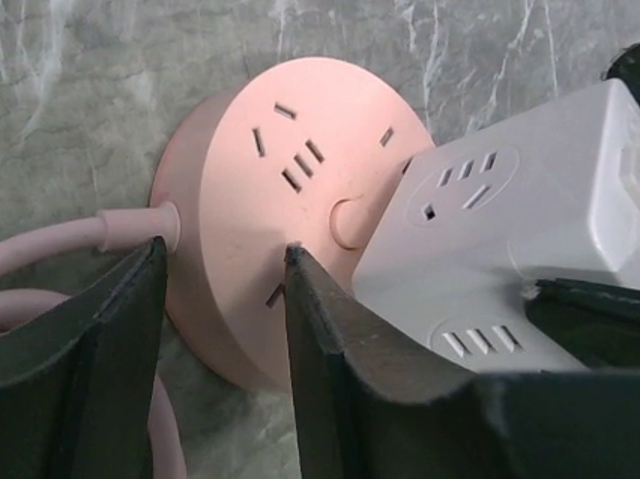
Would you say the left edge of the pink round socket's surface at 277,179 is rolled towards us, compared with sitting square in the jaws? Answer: Yes
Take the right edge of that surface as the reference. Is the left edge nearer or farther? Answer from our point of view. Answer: Nearer
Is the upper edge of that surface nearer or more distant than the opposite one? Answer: More distant
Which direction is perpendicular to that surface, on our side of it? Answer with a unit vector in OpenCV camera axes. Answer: (0.61, -0.08, -0.78)
